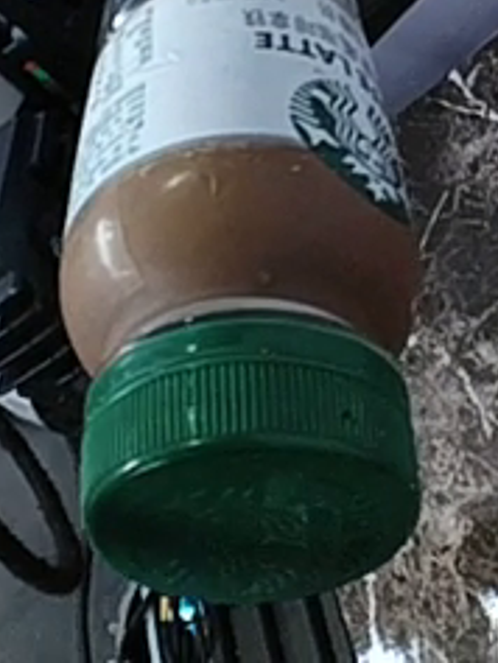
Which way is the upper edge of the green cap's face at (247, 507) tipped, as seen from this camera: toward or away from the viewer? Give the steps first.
Normal (right, down, forward): [0.01, 0.67, -0.74]
Result: Toward
